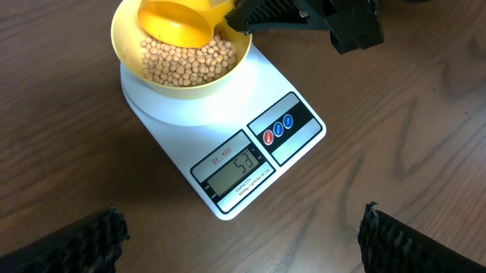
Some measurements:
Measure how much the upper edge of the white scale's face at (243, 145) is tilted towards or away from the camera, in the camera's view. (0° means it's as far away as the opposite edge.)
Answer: 12 deg away from the camera
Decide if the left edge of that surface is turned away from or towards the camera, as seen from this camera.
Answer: towards the camera
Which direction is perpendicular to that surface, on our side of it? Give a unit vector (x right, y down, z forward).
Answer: [0.17, -0.24, -0.96]
